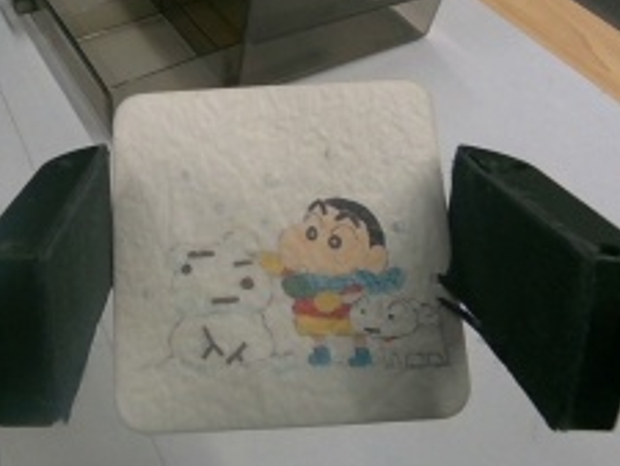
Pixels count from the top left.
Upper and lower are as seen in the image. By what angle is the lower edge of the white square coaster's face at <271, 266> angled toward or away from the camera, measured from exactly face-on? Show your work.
Normal (right, down, forward): (0.11, -0.08, -0.99)
Result: 2° toward
